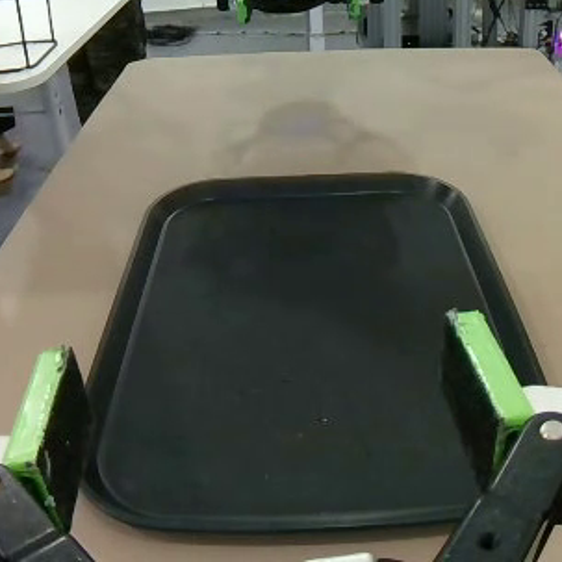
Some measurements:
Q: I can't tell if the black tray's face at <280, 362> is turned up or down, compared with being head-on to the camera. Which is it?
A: up
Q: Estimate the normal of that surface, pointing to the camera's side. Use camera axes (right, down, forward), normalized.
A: [-0.04, -0.79, -0.62]
